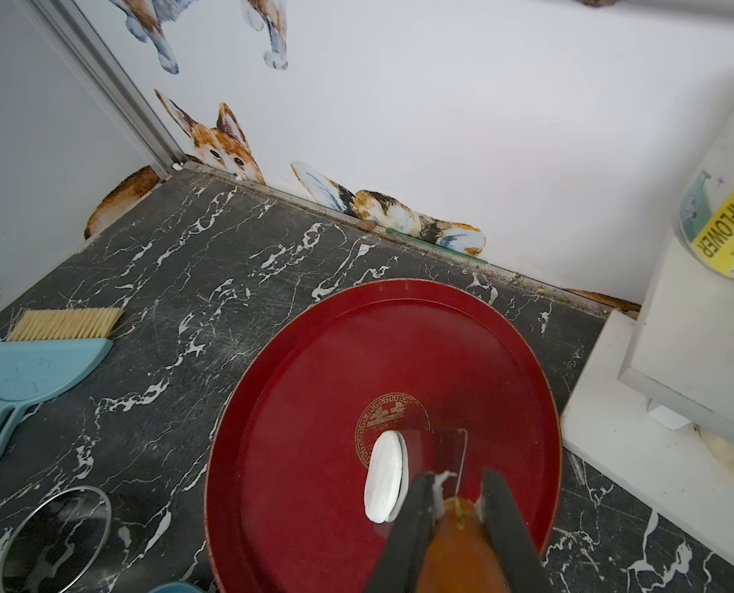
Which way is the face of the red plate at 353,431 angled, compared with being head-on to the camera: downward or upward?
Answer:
Up.
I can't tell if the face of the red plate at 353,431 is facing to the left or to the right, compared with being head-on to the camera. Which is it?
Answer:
Left.
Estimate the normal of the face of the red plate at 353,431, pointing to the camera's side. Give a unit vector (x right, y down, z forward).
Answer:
[-0.24, -0.58, -0.78]
